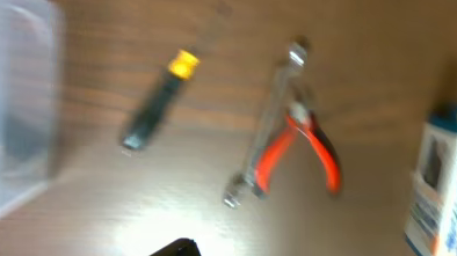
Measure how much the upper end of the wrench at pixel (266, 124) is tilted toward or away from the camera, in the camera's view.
8° toward
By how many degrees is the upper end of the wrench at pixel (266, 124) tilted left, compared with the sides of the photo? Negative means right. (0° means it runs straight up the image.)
-22
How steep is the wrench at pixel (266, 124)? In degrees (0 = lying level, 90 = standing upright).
0°
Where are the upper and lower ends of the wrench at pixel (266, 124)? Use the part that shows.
(299, 43) and (233, 208)
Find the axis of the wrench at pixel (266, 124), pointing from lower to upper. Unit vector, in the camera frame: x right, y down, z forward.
(0.35, -0.92, -0.17)
